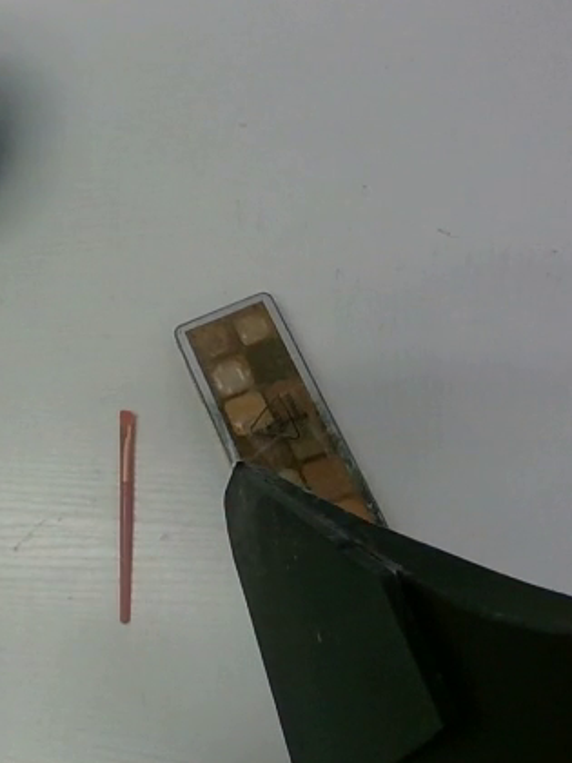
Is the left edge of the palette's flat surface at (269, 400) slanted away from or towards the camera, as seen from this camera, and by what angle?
towards the camera by 3°
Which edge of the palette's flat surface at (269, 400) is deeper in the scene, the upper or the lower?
the upper edge
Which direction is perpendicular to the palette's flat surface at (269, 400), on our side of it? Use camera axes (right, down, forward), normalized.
(0.07, -0.30, -0.95)
